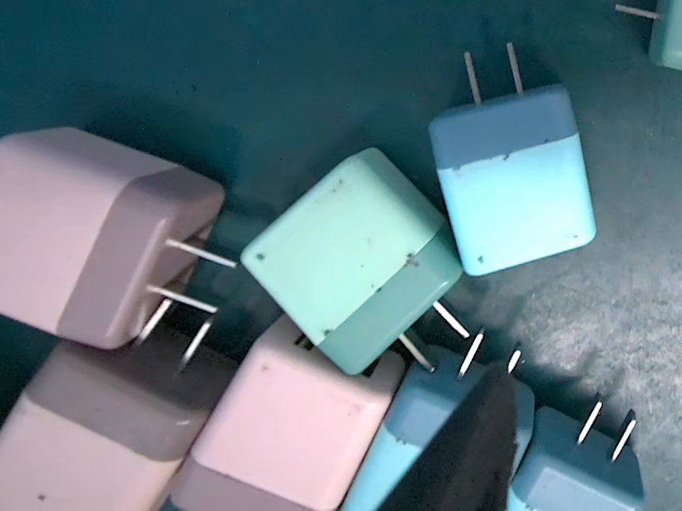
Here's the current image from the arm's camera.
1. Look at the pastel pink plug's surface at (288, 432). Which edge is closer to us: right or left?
The right edge
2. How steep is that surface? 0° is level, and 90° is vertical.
1 degree
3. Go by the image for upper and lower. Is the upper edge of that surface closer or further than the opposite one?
Closer
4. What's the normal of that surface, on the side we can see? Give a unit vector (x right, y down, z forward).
(-0.30, 0.36, -0.88)
